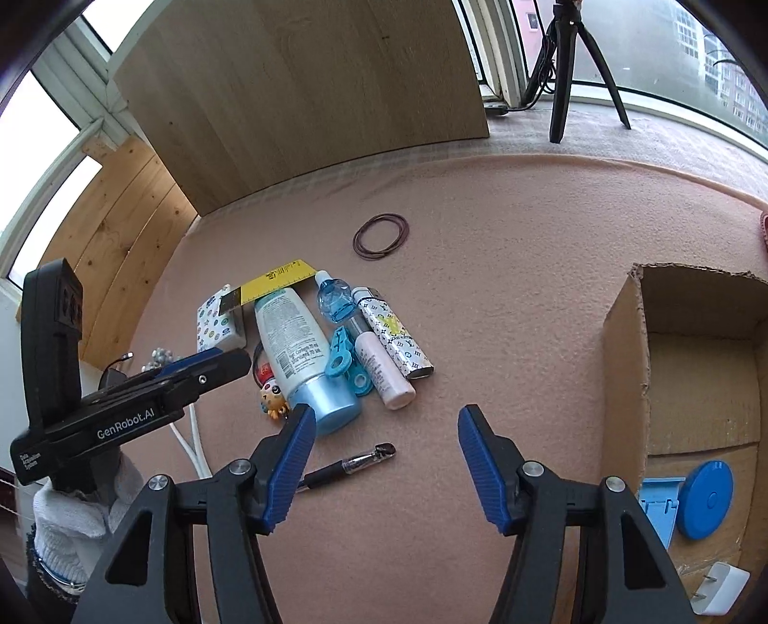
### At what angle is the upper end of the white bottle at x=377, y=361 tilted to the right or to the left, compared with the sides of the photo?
32° left.

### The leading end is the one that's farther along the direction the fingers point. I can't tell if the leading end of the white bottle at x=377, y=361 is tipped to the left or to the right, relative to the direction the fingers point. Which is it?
Left.

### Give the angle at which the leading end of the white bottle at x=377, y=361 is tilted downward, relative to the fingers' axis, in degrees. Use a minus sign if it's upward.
-32

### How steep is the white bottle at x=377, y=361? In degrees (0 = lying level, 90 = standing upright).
4°.

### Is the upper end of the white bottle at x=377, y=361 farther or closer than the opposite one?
Farther.

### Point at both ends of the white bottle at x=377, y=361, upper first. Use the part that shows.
x=349, y=316 and x=404, y=406

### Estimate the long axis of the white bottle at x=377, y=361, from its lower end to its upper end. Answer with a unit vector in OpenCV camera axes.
(-0.45, -0.61, 0.65)

